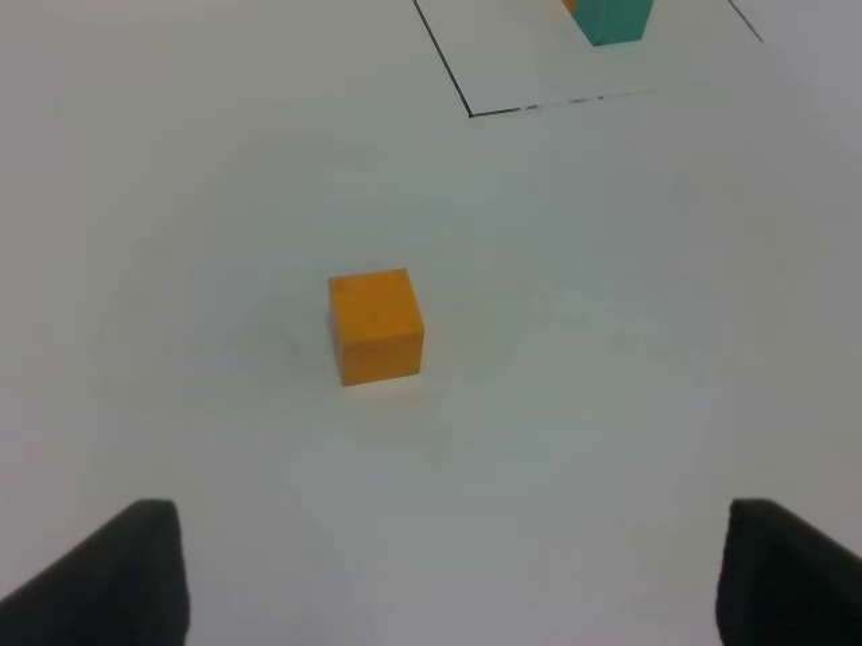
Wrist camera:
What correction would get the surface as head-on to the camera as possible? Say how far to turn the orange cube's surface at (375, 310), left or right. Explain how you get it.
Normal (right, down, forward): [0.05, -0.58, -0.81]
Result: 0°
